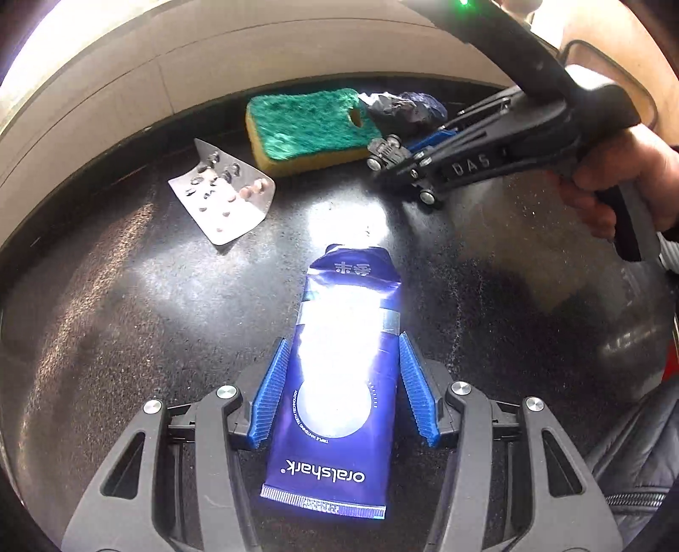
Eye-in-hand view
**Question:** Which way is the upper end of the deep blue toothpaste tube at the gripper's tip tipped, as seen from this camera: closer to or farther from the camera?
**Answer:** farther

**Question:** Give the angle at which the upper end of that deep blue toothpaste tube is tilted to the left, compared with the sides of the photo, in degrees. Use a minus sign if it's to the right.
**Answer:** -7

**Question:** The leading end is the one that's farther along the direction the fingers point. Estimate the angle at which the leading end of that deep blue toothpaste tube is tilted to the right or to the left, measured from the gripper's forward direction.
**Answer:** right by 8 deg

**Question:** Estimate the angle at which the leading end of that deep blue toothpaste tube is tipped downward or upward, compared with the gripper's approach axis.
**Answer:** up by 37 deg

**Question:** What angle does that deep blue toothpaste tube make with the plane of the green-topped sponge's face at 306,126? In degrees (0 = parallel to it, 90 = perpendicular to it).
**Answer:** 30 deg

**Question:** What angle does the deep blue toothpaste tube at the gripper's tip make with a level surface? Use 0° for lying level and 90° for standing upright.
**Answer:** 10 deg

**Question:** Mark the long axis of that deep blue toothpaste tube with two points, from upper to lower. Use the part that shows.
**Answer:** 355,244 and 324,514

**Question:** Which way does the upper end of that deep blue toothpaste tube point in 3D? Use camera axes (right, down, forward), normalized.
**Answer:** [0.11, -0.79, 0.61]

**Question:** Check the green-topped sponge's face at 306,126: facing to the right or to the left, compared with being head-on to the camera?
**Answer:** right

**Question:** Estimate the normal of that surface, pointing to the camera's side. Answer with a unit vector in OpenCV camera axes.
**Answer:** [0.31, -0.05, -0.95]

